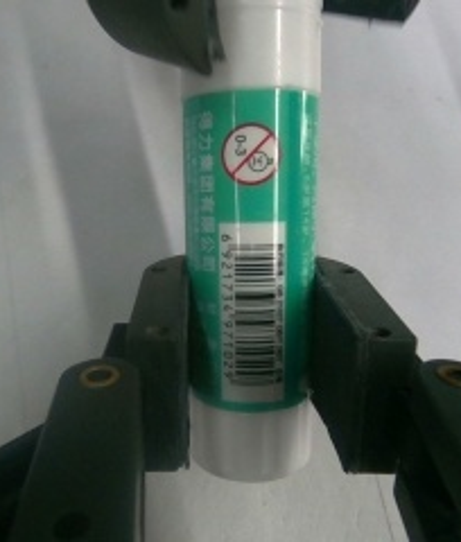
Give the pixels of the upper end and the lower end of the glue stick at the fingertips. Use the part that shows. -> (258,0) and (248,479)
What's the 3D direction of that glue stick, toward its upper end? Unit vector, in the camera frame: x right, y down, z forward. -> x=0.01, y=-0.99, z=-0.17
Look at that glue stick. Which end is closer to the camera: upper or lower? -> Upper
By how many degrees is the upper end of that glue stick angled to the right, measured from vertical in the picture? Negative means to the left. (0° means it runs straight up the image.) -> 1
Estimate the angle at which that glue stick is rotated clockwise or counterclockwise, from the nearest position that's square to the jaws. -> 0°
